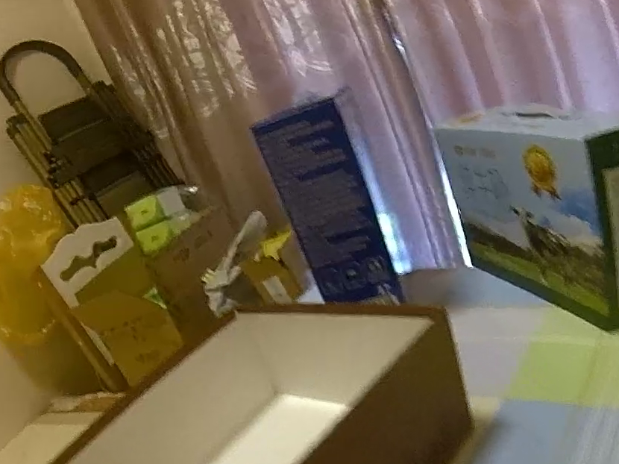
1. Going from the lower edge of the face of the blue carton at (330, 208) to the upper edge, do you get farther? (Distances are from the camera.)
nope
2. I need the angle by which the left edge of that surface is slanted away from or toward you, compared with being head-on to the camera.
away by 7 degrees
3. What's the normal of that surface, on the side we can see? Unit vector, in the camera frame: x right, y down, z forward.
[-0.14, 0.33, -0.93]
